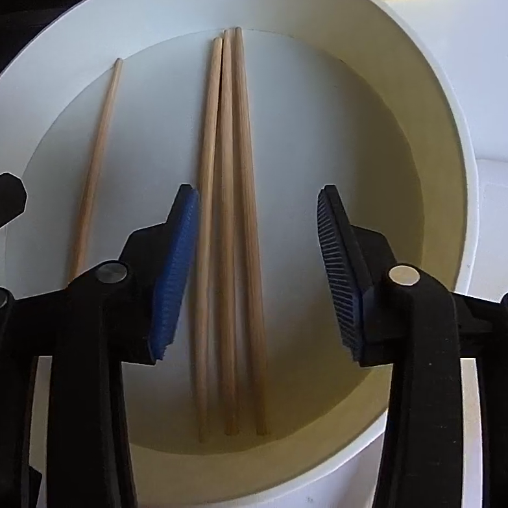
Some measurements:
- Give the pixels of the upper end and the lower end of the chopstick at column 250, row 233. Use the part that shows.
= column 239, row 28 and column 263, row 435
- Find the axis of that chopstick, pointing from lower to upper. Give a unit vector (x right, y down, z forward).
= (-0.06, -0.98, 0.21)
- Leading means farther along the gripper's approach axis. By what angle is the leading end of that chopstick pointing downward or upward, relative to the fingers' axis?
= 42° up
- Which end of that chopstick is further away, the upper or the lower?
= upper
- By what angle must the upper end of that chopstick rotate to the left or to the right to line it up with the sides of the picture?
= turn it 3° right
